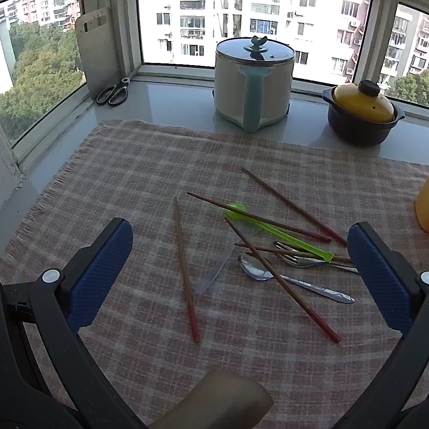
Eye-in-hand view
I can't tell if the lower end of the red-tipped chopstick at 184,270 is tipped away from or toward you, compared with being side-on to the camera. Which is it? toward me
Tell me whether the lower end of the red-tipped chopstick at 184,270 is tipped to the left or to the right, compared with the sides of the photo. to the right
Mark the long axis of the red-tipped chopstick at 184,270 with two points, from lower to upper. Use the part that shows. 197,342 and 174,197
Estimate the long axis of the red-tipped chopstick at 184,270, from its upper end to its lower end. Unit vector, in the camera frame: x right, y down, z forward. (0.18, 0.80, -0.57)
